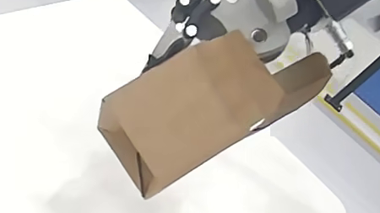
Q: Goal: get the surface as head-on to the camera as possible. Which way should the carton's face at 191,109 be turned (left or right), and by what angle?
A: Turn it left by 16°.
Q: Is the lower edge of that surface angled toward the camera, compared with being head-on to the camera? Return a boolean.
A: True
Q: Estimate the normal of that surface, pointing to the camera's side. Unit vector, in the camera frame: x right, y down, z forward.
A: x=0.26, y=-0.27, z=-0.93
